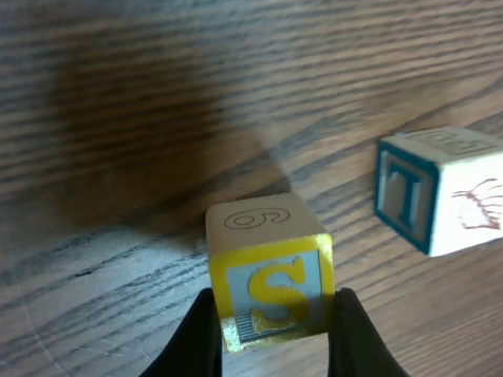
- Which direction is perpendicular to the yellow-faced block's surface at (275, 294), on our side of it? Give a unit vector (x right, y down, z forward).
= x=0.11, y=0.27, z=-0.96
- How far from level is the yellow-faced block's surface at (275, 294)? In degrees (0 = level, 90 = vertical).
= 11 degrees
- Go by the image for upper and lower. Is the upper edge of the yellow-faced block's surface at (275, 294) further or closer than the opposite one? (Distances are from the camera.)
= closer
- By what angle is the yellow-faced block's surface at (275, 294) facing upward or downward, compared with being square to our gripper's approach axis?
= 10 degrees upward
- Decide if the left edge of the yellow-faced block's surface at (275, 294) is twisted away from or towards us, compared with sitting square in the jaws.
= towards us
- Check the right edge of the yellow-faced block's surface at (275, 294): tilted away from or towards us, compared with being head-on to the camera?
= away from us
